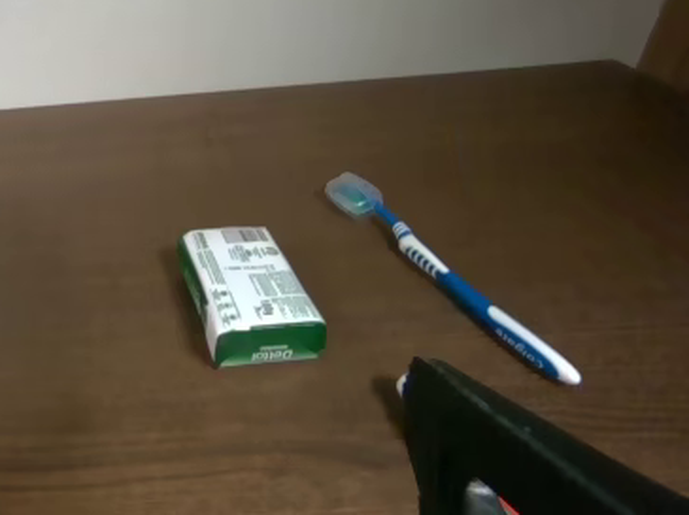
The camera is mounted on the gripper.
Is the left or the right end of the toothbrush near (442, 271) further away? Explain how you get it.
Ends: right (572, 388); left (337, 176)
Axis, left to right (right, down, forward): [0.49, 0.58, -0.66]
Result: the left end
